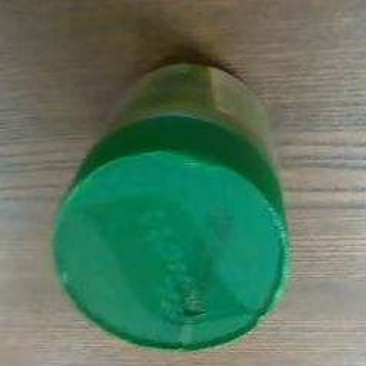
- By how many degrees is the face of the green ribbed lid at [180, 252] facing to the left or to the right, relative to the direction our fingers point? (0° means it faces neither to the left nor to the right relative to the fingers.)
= Left by 3°.
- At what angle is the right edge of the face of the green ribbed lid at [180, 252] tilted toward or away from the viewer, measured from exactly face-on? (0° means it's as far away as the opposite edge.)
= Toward by 4°.
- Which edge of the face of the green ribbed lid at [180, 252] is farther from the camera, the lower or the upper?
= Lower.
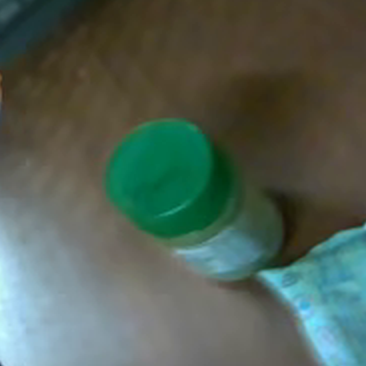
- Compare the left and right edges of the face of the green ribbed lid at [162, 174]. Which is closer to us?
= Right.
